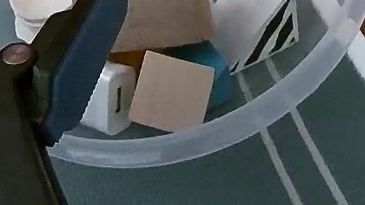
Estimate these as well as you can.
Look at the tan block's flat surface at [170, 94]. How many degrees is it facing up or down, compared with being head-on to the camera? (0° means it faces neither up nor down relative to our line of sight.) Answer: down by 6 deg
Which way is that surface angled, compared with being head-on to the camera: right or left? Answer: left
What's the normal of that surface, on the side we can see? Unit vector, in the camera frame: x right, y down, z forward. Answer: x=-0.26, y=0.12, z=-0.96
